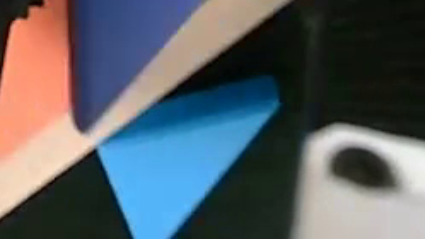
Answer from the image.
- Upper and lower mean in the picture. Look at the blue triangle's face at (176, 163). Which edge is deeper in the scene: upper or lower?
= the lower edge
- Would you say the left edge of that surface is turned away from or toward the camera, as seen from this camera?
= toward
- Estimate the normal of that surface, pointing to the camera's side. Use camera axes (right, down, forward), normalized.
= [0.16, 0.69, -0.71]
